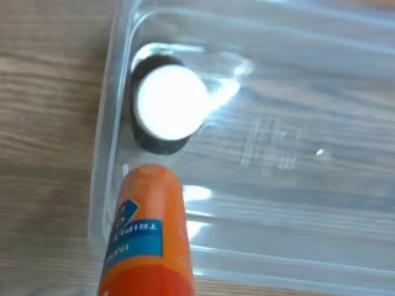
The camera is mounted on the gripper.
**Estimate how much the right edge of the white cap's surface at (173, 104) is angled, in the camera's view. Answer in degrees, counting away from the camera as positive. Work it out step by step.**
Normal (right, down, forward): (0.15, 0.12, -0.98)
Result: 5

